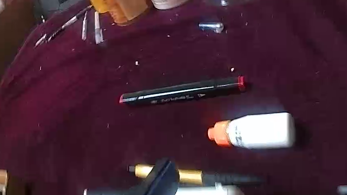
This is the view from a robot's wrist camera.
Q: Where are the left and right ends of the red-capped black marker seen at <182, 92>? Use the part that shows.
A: <119, 101> and <245, 83>
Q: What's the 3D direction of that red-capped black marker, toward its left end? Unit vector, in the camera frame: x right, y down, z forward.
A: x=-0.89, y=0.12, z=0.43
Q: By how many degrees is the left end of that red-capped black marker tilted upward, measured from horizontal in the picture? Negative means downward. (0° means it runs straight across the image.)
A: -8
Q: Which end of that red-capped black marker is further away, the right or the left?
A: Left
